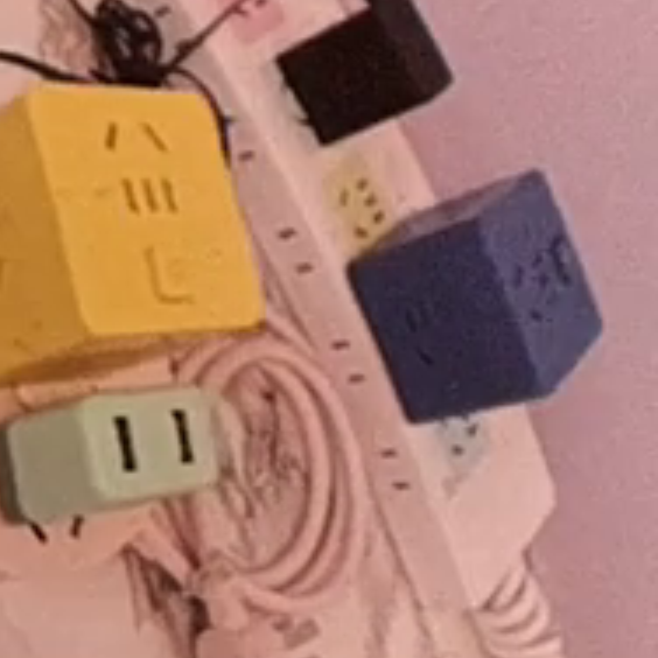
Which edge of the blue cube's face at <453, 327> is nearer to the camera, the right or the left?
Right
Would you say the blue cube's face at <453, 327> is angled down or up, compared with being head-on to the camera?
Down
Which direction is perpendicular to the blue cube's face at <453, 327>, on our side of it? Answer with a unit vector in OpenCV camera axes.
[-0.52, 0.37, -0.77]
